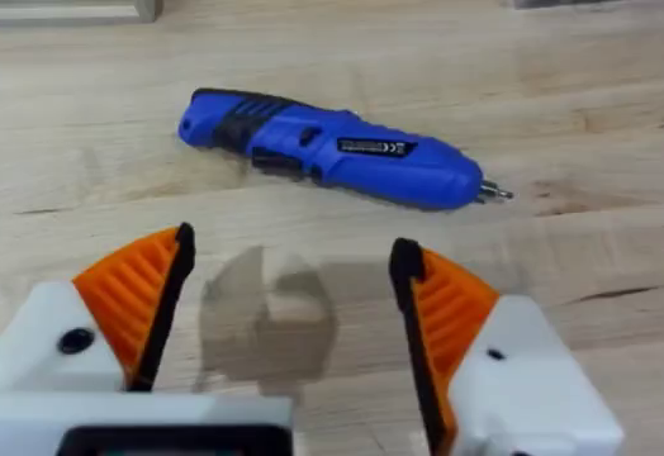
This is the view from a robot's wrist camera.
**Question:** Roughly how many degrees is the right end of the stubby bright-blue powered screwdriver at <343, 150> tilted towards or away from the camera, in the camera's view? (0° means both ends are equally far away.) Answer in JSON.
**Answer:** {"direction": "towards", "degrees": 4}

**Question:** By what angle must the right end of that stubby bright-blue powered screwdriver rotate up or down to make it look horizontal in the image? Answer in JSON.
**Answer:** {"turn": "up", "degrees": 15}

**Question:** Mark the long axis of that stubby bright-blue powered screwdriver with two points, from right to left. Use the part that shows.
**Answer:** <512, 196> and <183, 106>

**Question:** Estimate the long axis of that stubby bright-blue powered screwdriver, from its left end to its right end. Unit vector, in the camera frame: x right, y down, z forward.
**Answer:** (0.96, 0.29, -0.03)

